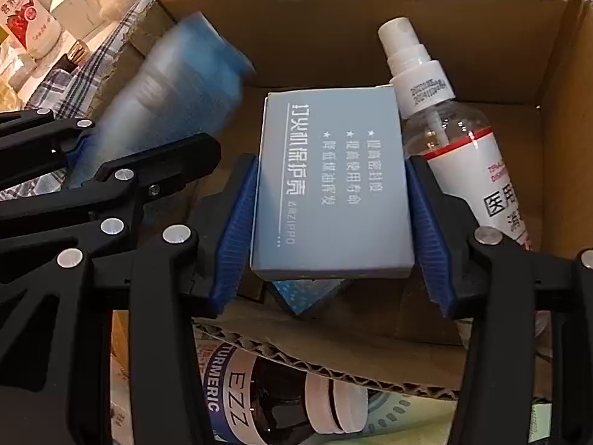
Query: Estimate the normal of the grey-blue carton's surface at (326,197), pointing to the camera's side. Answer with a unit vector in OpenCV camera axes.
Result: [-0.18, -0.26, -0.95]
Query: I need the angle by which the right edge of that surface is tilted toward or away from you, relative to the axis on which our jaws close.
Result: 6° toward.
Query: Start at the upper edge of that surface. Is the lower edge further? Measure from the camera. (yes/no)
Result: No.
